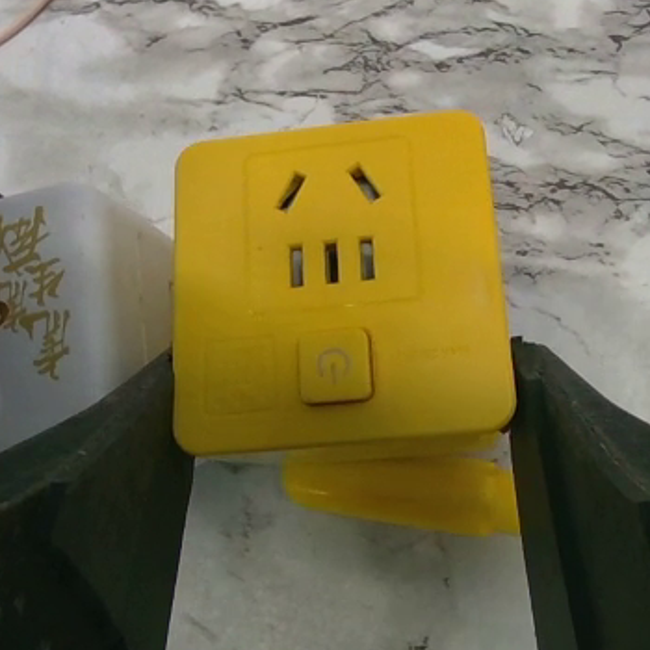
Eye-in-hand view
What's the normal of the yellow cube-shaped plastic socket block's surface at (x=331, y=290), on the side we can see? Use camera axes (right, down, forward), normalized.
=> (-0.21, -0.21, -0.96)
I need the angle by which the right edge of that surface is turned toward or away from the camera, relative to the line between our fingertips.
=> 6° toward the camera
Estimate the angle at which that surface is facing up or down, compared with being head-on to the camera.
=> 15° up
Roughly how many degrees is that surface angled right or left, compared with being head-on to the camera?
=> 12° left
